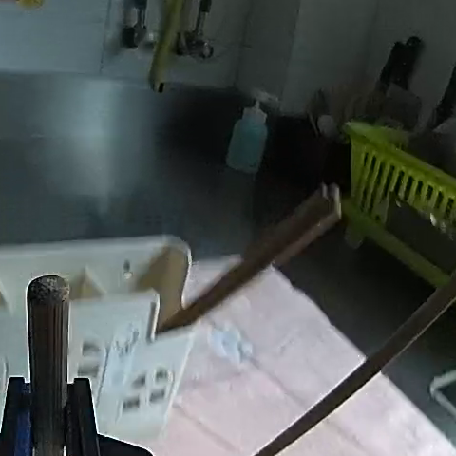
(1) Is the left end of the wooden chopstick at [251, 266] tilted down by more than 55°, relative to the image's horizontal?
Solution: No
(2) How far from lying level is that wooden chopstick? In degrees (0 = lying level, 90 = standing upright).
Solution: 57°
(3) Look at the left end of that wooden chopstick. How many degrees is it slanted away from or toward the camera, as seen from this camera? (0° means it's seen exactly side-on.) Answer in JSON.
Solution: {"direction": "away", "degrees": 20}
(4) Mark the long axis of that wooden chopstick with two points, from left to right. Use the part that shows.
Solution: [160, 335] and [341, 194]
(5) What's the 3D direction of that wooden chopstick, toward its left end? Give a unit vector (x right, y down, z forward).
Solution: (-0.73, 0.60, 0.32)
